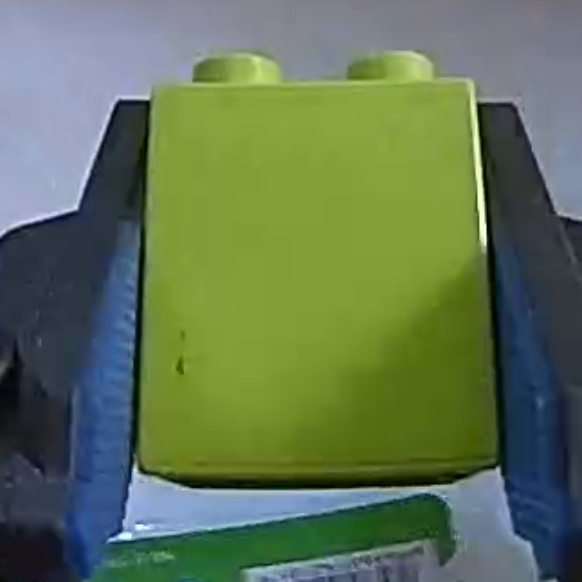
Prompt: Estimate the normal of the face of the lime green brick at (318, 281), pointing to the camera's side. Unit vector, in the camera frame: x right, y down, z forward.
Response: x=-0.10, y=-0.20, z=-0.98

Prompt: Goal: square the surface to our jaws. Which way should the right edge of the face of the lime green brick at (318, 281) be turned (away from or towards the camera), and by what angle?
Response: turn it away from the camera by 5°

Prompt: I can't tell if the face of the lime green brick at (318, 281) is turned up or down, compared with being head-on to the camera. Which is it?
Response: up

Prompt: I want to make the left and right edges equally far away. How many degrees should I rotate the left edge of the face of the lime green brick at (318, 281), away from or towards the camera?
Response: turn it towards the camera by 4°

